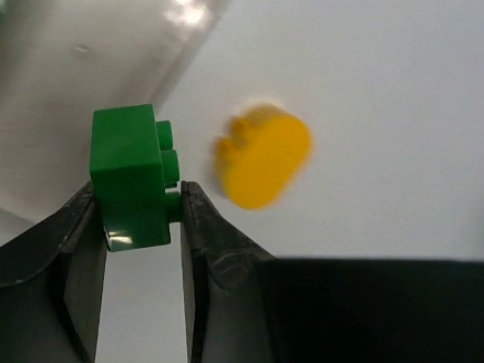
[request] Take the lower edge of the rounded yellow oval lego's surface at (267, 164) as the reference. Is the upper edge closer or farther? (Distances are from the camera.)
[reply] Closer
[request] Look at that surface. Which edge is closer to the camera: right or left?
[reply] Left
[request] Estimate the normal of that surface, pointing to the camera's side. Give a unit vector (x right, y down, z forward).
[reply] [0.29, 0.38, -0.88]
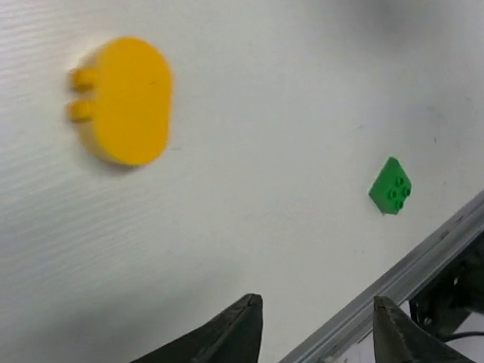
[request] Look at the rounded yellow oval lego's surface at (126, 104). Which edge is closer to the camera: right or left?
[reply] Left
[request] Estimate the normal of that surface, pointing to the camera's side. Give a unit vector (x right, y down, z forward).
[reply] [0.53, 0.05, -0.85]
